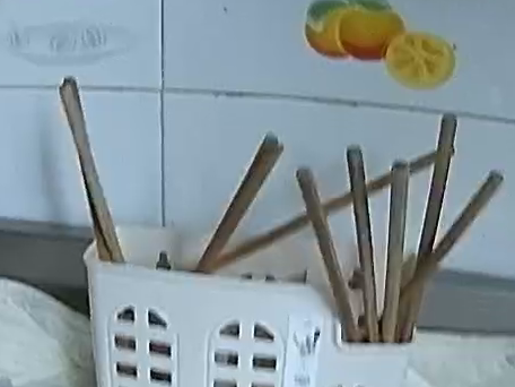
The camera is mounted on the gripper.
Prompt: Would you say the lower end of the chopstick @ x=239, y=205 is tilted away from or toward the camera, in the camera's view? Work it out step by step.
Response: Ends: lower x=200, y=273; upper x=278, y=137
Axis, upper to lower (right, down, forward): (-0.44, 0.75, 0.50)
Result: Away.

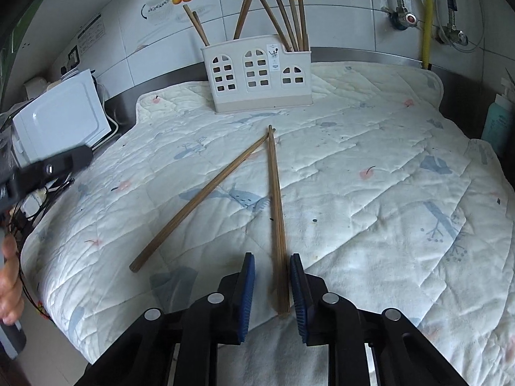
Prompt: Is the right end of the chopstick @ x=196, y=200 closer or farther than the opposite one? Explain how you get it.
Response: Ends: right x=268, y=134; left x=131, y=270
Axis, left to right (right, down, forward): (0.52, -0.62, 0.59)
Result: Farther.

